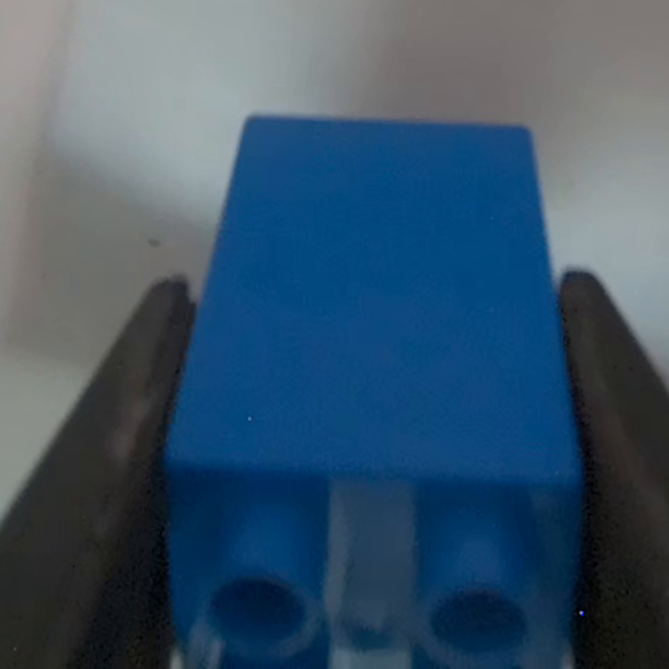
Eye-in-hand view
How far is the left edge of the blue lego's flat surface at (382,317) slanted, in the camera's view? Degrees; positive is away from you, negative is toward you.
-4
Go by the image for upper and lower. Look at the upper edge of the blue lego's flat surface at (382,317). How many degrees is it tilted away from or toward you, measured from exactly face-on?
46 deg away
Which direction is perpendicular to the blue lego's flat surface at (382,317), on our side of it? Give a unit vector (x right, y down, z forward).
[0.02, -0.70, -0.71]
